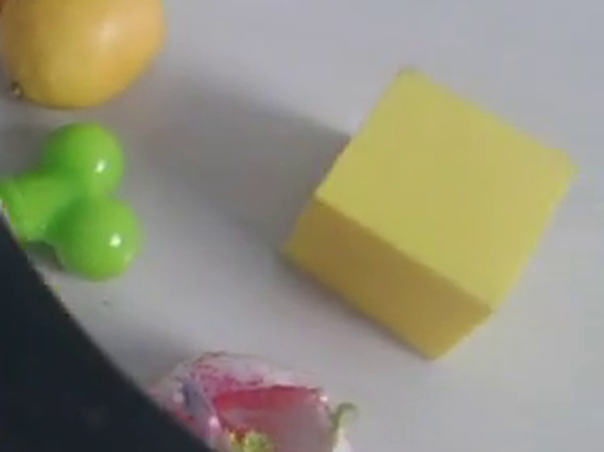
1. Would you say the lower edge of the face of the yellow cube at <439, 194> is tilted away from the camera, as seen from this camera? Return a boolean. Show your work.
Normal (right, down, forward): x=0.20, y=-0.36, z=-0.91
Result: False
